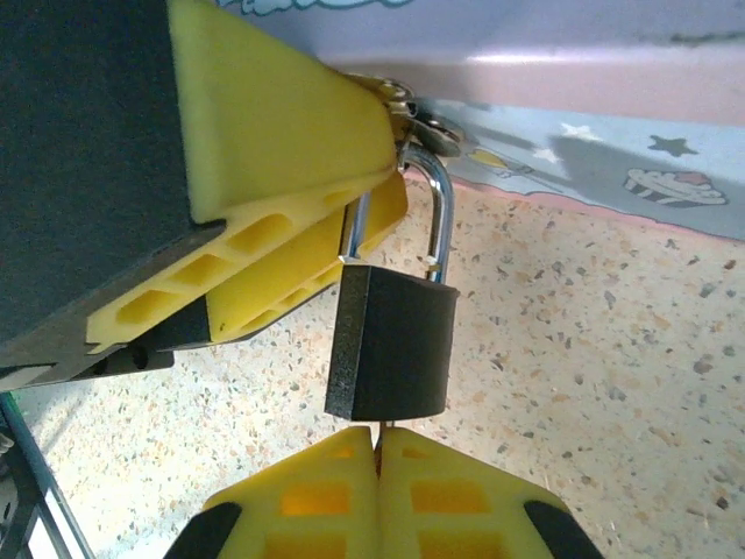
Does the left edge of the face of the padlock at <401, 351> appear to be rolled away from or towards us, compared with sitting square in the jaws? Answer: towards us
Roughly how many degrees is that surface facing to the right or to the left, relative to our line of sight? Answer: to the right by 43 deg
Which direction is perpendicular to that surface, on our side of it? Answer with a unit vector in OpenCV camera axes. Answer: x=0.63, y=-0.01, z=-0.77
